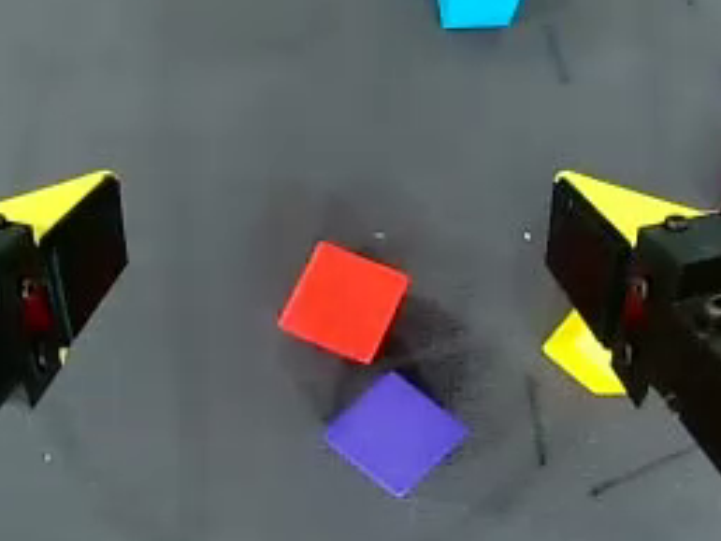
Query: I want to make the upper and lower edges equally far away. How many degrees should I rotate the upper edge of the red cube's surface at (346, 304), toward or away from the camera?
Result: turn it 6 deg toward the camera
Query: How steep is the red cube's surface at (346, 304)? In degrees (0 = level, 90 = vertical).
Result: 1 deg
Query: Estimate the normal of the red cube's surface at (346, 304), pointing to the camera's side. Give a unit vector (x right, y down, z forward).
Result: x=0.03, y=-0.17, z=-0.99
